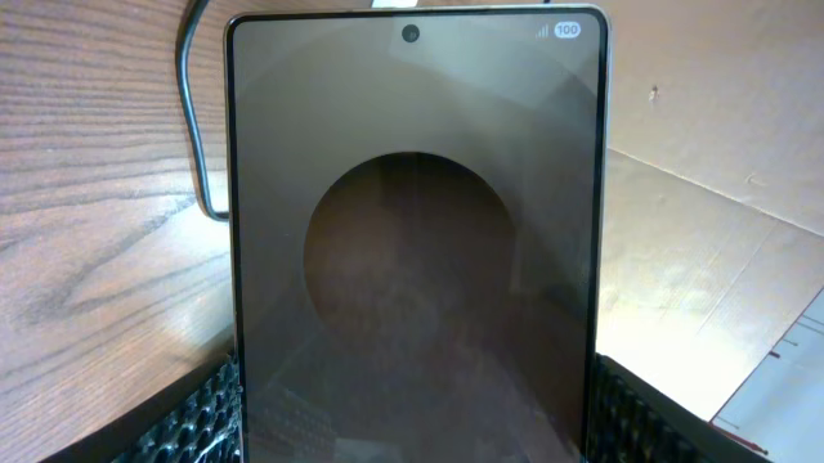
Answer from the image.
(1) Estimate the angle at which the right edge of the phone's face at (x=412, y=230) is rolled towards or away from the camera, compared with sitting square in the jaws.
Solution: towards the camera by 2 degrees
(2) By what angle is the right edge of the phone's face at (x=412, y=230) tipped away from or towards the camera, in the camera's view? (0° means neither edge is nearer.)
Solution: towards the camera by 3 degrees
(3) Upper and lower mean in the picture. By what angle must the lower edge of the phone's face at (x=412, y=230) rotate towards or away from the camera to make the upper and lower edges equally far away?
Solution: turn it towards the camera by 7 degrees
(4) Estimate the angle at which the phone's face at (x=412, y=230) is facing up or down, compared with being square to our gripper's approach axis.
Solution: up by 19 degrees
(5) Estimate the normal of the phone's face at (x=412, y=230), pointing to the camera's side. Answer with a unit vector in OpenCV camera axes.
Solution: (-0.05, 0.13, -0.99)
